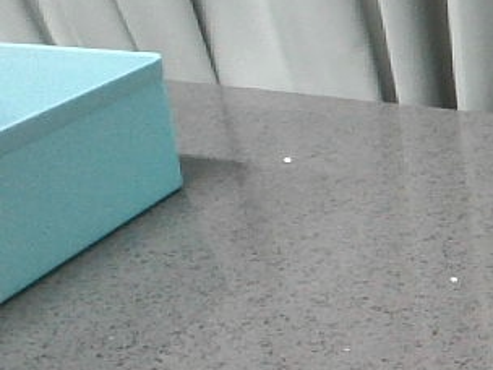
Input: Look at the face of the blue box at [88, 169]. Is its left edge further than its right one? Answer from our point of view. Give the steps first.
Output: Normal (right, down, forward): [0.79, 0.15, -0.60]
Result: no
